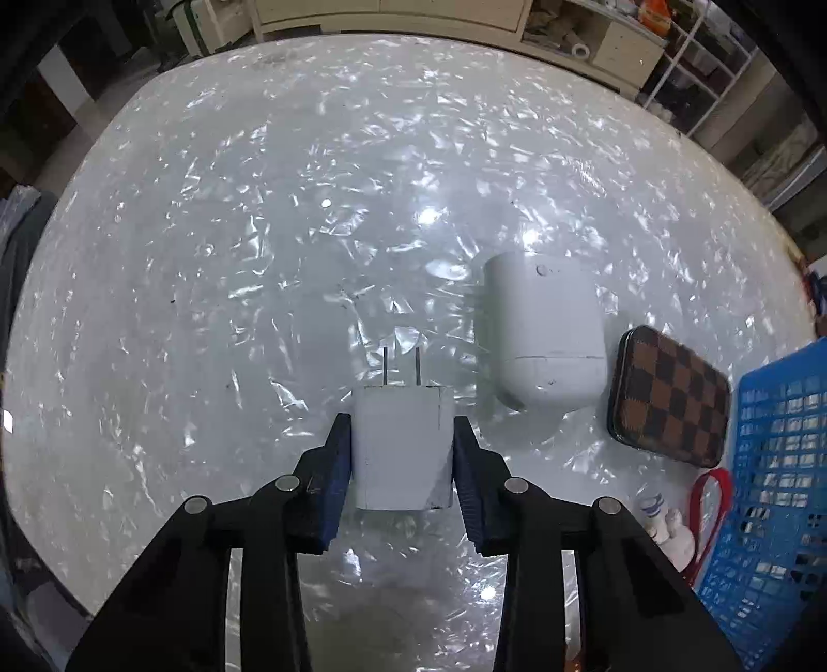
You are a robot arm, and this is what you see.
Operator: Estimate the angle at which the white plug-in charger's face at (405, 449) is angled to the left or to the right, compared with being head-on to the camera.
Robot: left by 1°
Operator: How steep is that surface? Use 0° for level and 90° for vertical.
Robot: 4°
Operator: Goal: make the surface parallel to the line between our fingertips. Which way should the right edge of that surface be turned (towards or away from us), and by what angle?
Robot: turn it away from us by 2°
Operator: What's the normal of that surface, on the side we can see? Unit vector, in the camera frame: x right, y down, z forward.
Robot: [0.01, -0.20, -0.98]
